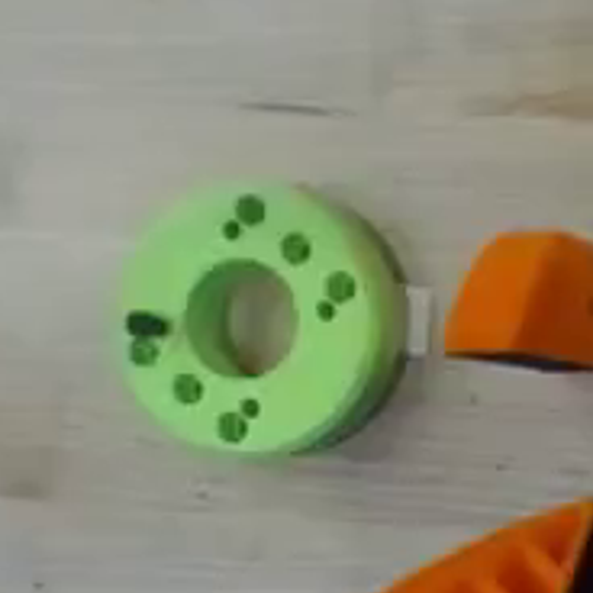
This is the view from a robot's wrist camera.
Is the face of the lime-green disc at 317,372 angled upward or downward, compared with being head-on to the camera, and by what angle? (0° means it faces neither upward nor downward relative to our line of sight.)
3° up
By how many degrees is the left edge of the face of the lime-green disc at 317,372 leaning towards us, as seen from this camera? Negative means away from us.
-29
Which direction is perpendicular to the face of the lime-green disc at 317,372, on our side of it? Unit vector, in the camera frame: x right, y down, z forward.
(-0.50, -0.10, -0.86)
